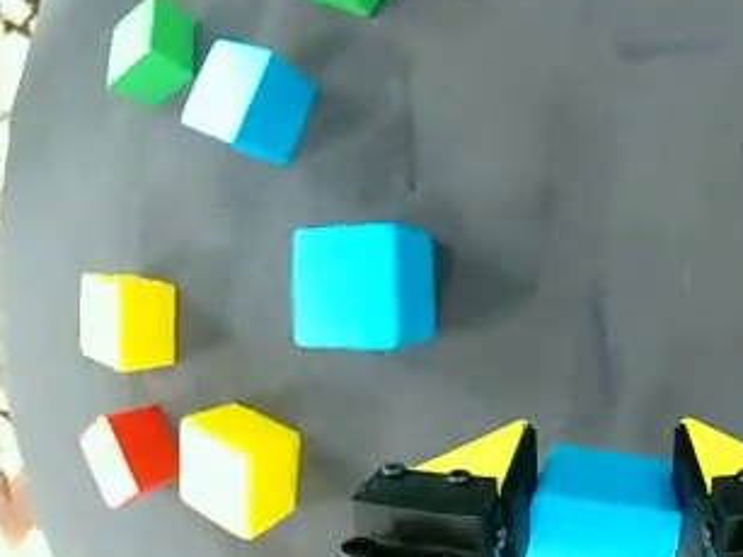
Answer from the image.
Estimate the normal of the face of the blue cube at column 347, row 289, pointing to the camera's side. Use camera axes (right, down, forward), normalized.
[-0.41, -0.04, -0.91]

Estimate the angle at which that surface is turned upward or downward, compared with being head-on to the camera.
up by 2 degrees

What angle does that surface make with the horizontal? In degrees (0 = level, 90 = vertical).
2 degrees

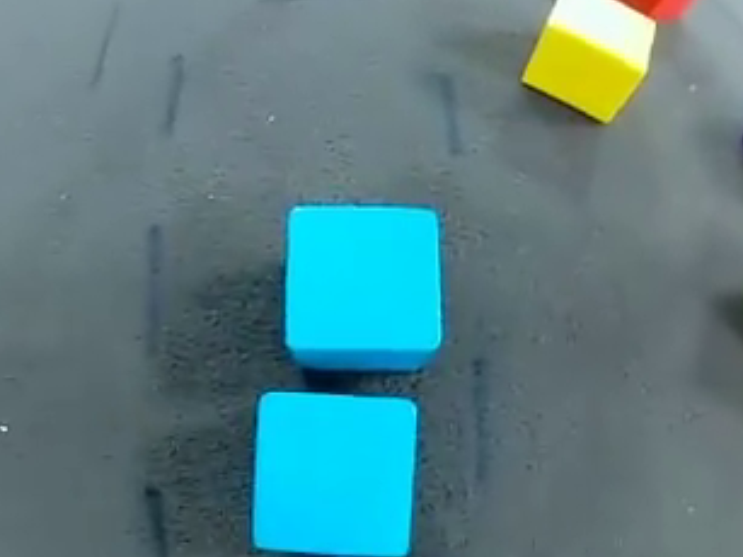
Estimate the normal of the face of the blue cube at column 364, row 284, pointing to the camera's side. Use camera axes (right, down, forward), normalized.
[0.02, -0.31, -0.95]

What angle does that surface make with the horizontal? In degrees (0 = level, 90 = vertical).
0 degrees

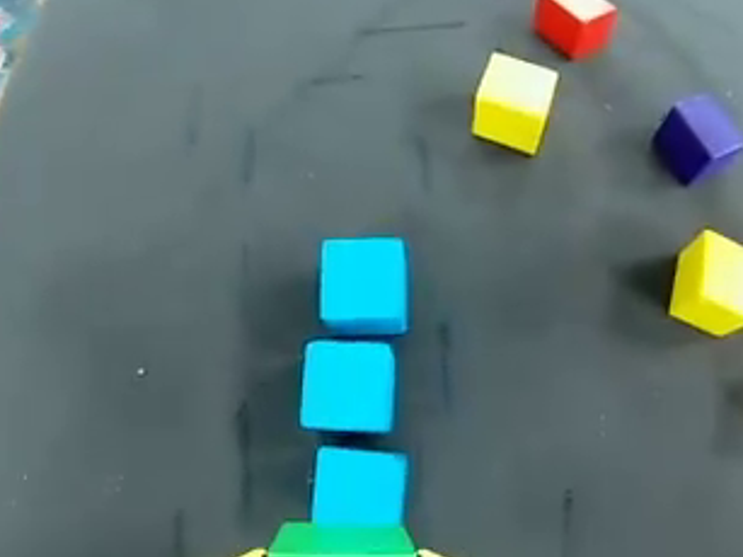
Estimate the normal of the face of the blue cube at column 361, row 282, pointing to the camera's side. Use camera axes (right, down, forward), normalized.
[-0.11, -0.32, -0.94]

